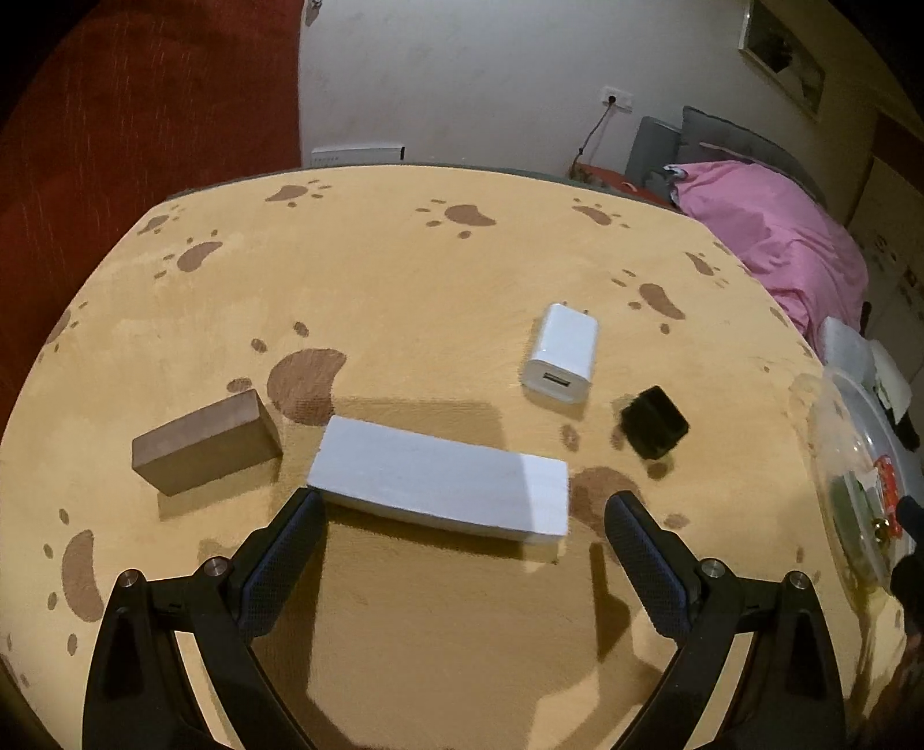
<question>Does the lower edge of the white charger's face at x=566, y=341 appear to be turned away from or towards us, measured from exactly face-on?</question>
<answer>Towards us.</answer>
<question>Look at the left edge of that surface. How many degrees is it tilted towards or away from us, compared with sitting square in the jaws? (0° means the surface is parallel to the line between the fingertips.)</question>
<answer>6° towards us.</answer>
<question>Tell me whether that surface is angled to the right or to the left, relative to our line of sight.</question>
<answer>To the right.</answer>
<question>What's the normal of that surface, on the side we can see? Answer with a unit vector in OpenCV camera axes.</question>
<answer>(0.12, -0.60, -0.79)</answer>
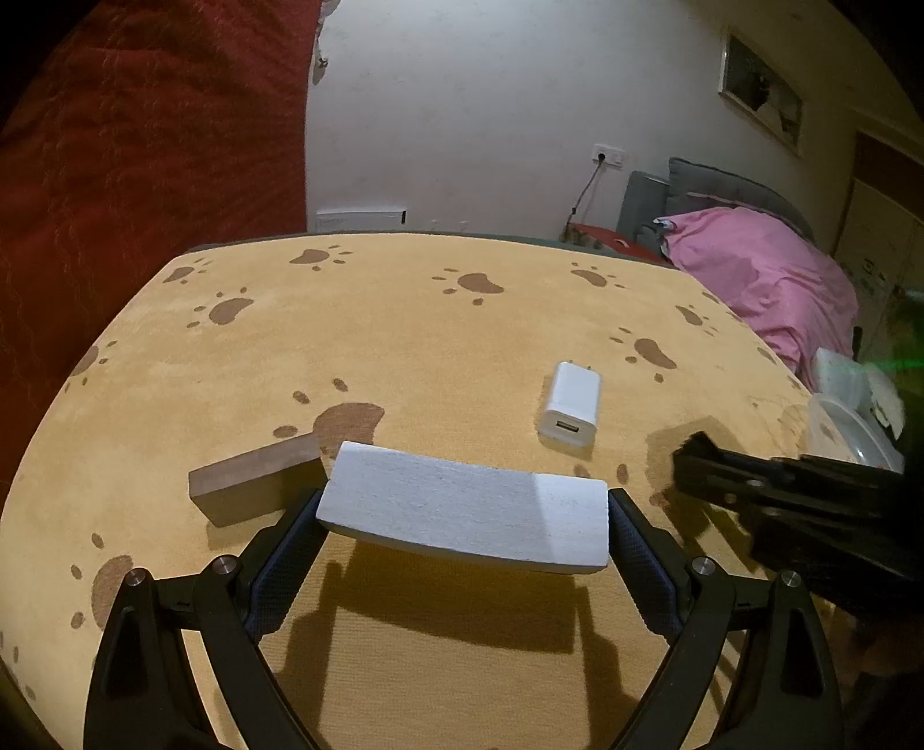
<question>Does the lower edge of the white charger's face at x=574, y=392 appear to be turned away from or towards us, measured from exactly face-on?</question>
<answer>Towards us.</answer>
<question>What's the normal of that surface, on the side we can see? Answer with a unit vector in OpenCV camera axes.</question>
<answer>(0.11, -0.73, -0.68)</answer>
